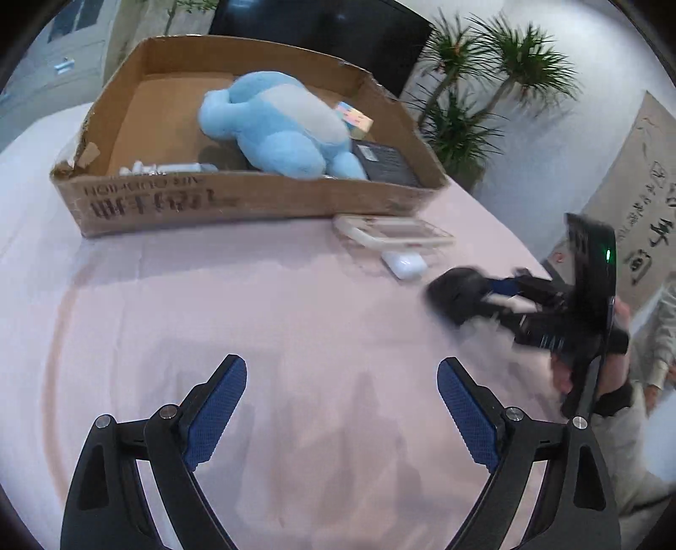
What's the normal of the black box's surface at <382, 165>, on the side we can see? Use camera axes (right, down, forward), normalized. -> [0.46, -0.40, -0.79]
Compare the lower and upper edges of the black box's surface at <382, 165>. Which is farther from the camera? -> the upper edge
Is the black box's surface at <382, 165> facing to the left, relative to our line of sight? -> no
